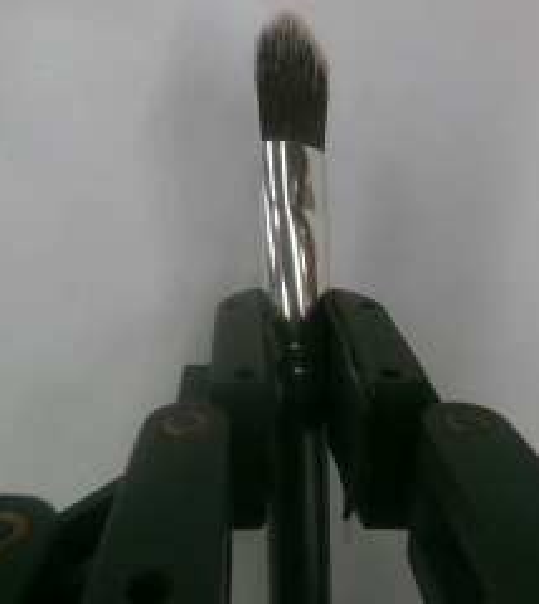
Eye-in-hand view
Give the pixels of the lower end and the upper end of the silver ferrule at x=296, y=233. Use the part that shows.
x=296, y=323 and x=296, y=141
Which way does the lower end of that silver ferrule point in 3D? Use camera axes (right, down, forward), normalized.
(0.02, 0.96, 0.26)
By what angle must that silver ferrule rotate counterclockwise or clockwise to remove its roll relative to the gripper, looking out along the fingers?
Turn it CW by 2°.
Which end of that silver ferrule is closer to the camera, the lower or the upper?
Upper.
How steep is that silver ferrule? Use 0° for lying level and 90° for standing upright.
18°.
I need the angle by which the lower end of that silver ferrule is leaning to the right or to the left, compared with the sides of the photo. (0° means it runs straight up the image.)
0°.
